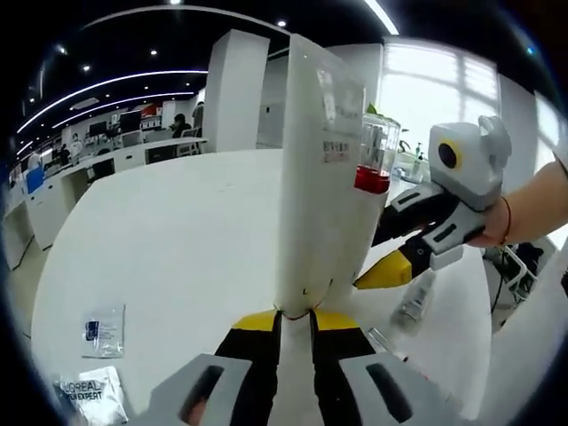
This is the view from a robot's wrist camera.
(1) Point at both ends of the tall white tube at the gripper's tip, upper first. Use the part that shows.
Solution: (324, 35) and (302, 319)
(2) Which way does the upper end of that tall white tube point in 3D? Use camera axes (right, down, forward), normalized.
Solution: x=0.01, y=-0.91, z=-0.42
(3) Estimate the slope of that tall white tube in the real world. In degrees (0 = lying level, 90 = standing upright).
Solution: 85°
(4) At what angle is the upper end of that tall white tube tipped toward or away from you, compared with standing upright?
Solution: 0°
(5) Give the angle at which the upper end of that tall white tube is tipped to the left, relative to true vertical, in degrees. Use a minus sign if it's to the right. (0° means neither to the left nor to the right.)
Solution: 5
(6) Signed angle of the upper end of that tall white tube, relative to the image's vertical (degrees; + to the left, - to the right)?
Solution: -4
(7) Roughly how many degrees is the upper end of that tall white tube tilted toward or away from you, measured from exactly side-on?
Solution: 25° toward
